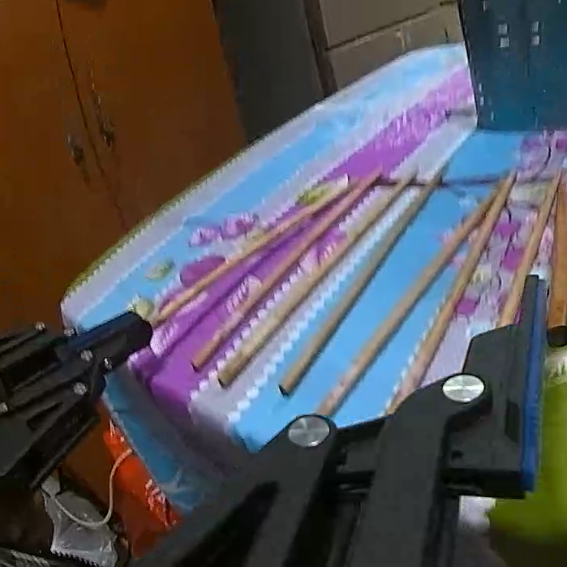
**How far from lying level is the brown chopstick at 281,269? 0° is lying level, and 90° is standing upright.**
1°

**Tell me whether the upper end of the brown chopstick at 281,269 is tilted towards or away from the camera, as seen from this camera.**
away

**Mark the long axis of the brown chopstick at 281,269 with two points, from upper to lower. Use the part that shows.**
376,173 and 194,369

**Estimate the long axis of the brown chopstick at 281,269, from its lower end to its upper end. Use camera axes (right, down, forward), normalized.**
[0.58, -0.62, 0.53]

